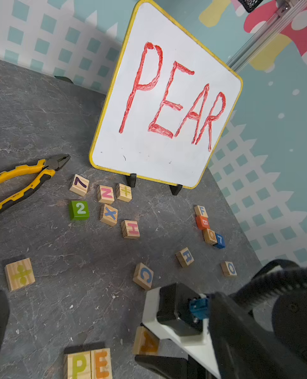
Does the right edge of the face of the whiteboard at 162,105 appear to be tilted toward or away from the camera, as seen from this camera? away
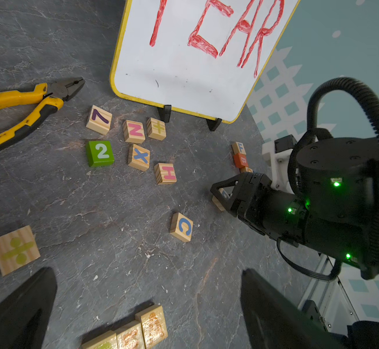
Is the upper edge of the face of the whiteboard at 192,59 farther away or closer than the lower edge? closer
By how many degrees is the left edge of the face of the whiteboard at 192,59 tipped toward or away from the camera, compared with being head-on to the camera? toward by 43°
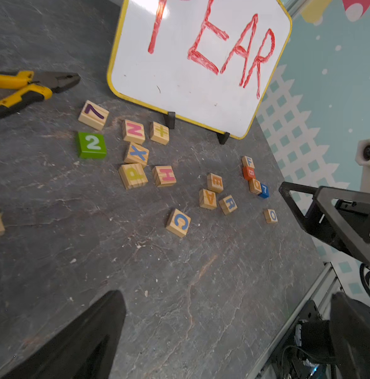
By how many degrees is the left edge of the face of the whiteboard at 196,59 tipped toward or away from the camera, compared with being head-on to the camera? toward by 34°
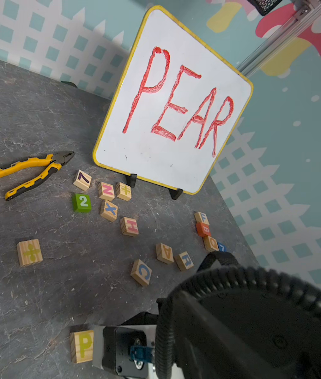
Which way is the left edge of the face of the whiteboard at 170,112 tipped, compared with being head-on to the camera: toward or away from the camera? toward
